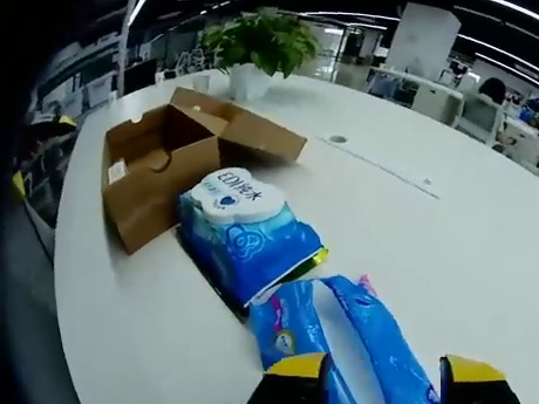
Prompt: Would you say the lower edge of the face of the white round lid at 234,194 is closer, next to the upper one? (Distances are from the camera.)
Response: Yes

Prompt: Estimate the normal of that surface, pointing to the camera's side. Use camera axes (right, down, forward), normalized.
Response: [-0.05, -0.86, -0.51]

